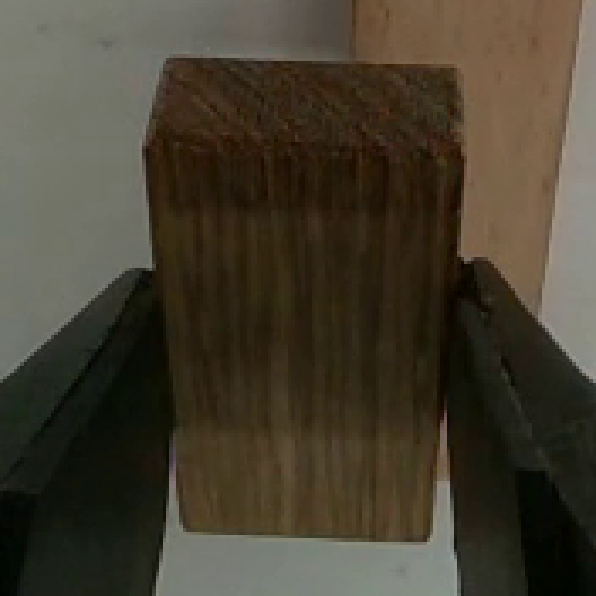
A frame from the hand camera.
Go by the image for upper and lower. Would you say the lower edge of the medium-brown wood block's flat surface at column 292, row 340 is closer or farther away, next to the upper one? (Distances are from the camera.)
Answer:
Farther away
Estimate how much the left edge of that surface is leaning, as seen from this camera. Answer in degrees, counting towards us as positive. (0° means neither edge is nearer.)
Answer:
-4
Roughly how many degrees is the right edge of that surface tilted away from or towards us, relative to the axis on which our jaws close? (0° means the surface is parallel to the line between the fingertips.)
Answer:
1 degree towards
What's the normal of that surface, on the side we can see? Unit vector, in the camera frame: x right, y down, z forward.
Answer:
(-0.05, 0.66, -0.75)
